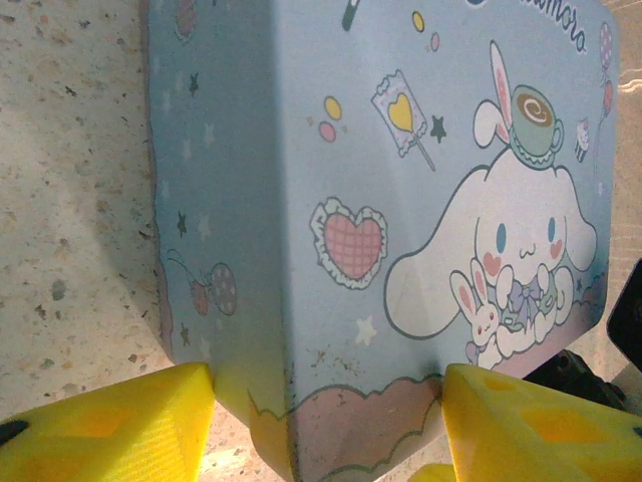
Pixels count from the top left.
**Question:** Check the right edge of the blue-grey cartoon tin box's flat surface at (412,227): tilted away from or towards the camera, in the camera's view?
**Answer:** away

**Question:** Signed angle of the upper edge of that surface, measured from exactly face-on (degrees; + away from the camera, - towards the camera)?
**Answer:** -5

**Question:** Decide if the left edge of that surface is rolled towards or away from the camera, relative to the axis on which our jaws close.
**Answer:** towards

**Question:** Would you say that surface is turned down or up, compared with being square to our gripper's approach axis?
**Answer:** up

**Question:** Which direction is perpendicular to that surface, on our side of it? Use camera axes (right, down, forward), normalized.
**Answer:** (0.61, 0.07, -0.79)

